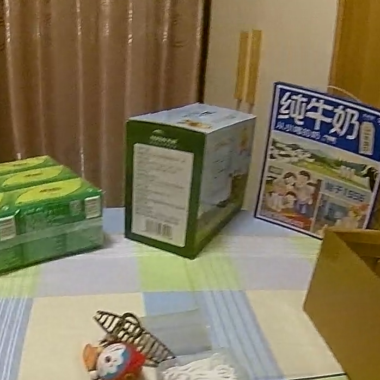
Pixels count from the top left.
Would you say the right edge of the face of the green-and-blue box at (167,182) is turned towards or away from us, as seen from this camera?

towards us

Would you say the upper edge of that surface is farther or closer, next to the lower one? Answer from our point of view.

closer

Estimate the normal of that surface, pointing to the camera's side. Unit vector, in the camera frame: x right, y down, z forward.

(-0.39, 0.27, -0.88)

